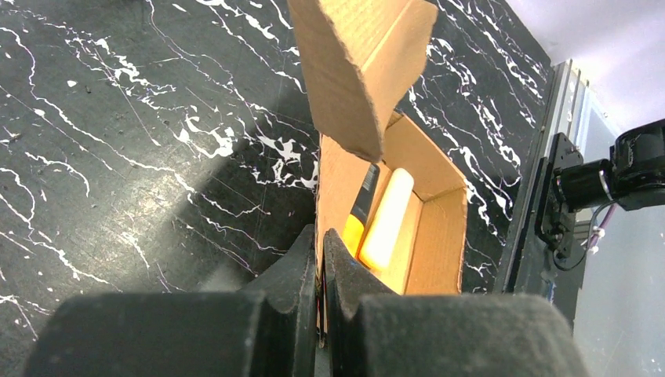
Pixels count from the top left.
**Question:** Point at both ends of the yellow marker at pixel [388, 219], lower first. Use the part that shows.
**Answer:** [369, 268] and [406, 170]

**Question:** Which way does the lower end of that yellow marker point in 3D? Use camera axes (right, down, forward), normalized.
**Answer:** [-0.38, 0.67, -0.64]

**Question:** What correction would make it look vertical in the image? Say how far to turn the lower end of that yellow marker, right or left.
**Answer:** turn it right by 21 degrees

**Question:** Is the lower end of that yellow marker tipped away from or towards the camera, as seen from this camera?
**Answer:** towards the camera

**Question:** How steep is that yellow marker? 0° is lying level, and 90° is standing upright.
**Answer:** 10 degrees

